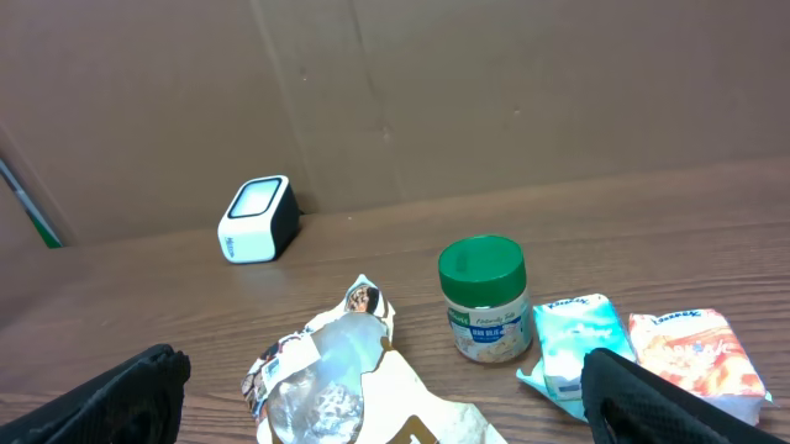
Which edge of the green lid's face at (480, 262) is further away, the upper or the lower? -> the upper edge
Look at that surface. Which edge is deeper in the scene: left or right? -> the left edge
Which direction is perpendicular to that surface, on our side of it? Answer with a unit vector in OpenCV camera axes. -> x=-0.23, y=-0.86, z=-0.45
